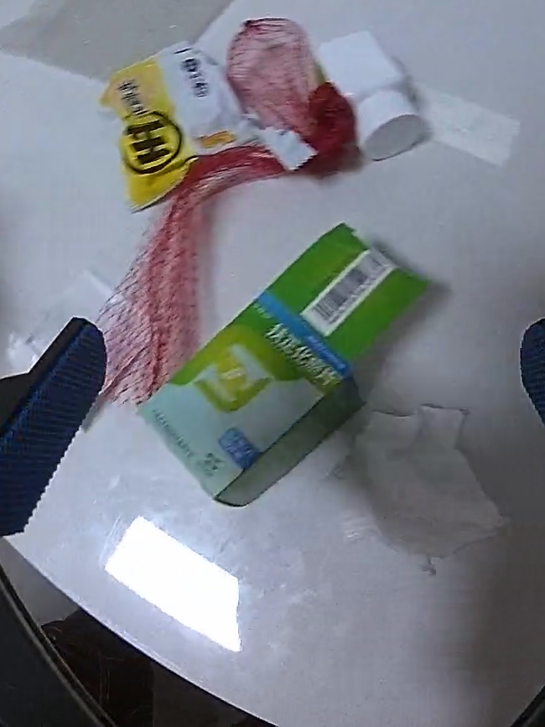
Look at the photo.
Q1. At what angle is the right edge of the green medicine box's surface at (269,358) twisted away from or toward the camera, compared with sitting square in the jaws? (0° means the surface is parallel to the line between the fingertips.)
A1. 5 degrees toward.

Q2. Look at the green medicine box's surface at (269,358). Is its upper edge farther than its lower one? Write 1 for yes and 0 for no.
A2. 1

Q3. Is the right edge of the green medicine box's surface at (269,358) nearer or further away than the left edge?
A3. Nearer.

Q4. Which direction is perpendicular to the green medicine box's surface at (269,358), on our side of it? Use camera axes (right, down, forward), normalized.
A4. (-0.16, -0.24, -0.96)

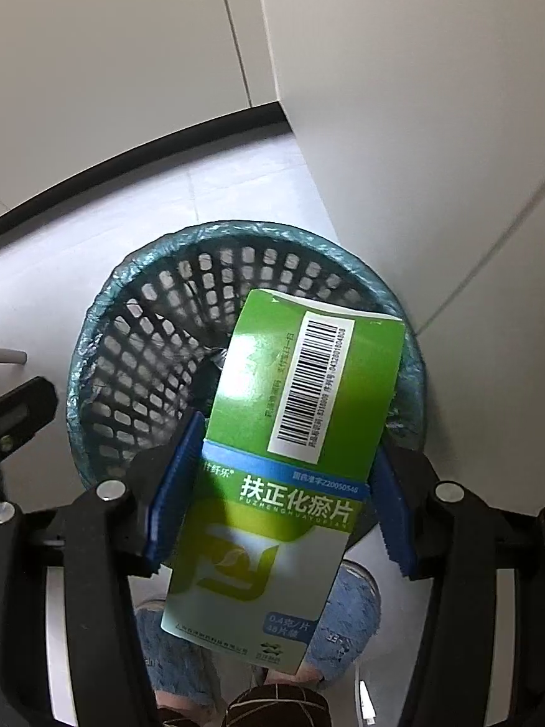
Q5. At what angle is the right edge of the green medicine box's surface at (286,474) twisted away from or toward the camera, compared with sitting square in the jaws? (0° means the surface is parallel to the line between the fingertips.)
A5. 4 degrees toward.

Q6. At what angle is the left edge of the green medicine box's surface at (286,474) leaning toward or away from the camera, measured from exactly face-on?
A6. 4 degrees away.

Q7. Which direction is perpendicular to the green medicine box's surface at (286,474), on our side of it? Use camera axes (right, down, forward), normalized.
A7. (-0.10, -0.16, -0.98)

